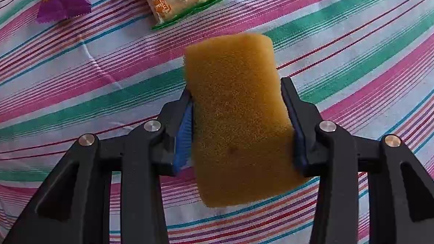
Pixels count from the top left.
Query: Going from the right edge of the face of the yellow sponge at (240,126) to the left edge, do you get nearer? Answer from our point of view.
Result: No
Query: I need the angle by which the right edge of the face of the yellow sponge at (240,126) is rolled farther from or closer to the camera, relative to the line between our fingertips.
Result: Closer to the camera by 11 degrees
